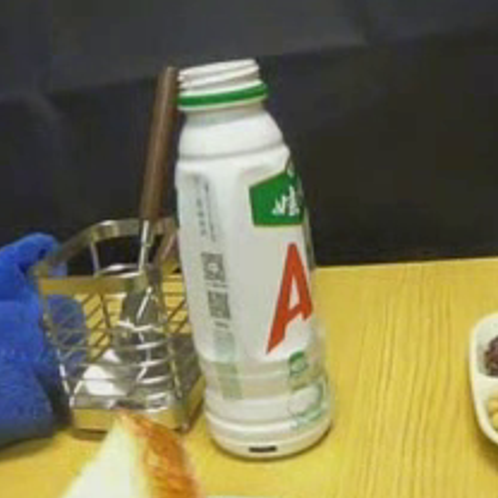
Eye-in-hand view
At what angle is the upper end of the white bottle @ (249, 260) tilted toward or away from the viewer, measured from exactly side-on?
toward by 14°
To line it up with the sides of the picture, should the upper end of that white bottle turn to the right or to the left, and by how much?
turn it right by 9°
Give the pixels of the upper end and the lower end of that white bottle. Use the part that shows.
(215, 63) and (279, 457)
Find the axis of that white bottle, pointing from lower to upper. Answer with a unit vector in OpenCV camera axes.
[-0.14, -0.97, -0.21]
